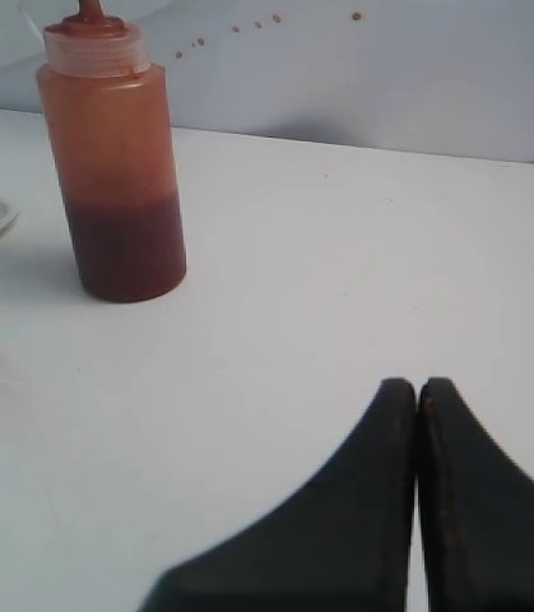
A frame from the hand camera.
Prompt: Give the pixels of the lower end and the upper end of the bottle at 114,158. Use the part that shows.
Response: 139,300 and 86,0

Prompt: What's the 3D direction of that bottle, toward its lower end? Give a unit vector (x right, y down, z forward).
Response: (0.04, 0.83, 0.55)

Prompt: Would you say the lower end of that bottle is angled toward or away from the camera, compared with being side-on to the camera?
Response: Away from the camera

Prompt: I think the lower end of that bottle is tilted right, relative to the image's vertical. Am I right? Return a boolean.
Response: True

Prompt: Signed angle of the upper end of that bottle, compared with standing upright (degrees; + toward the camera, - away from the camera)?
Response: -1

